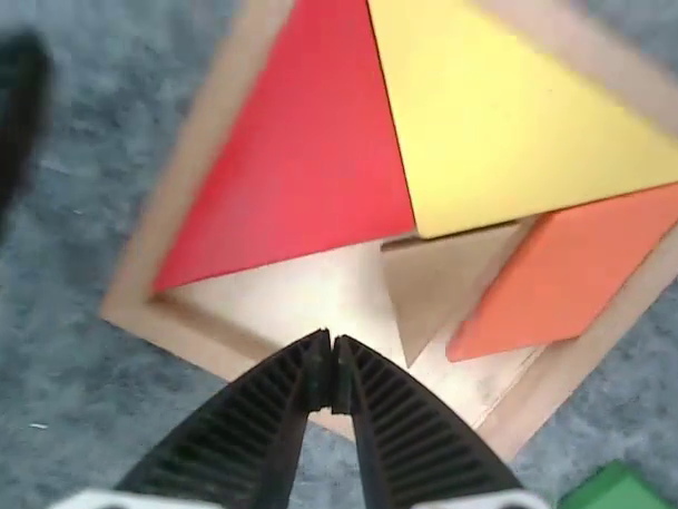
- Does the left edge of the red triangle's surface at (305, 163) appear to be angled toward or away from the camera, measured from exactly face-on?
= Away
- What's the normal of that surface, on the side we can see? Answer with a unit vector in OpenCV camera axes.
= (-0.09, 0.30, -0.95)
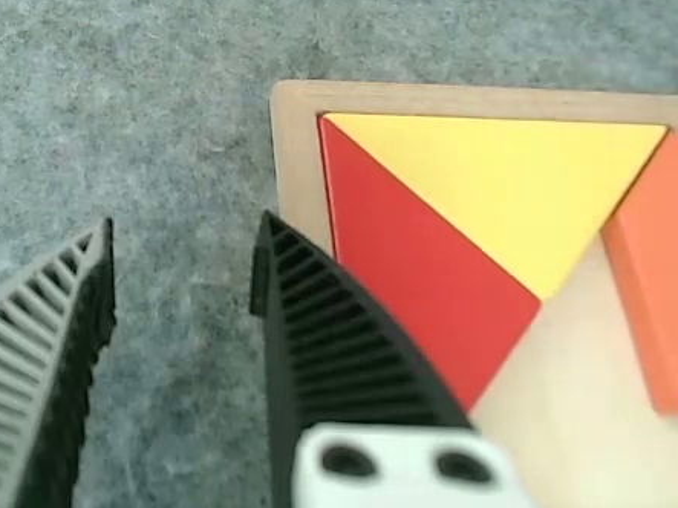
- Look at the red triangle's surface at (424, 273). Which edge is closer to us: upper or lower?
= Lower
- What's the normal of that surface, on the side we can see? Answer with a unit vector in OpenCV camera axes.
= (0.30, -0.33, -0.89)
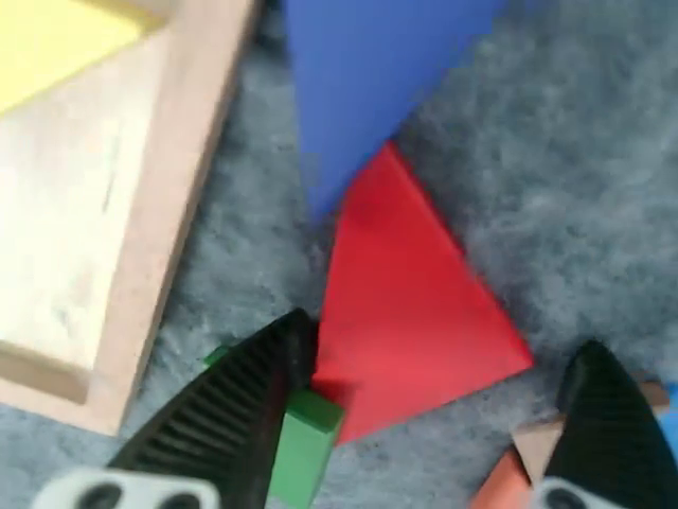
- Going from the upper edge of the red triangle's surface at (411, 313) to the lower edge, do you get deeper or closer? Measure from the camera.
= Deeper
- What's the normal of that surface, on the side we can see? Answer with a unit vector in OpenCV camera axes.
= (-0.11, 0.55, -0.82)
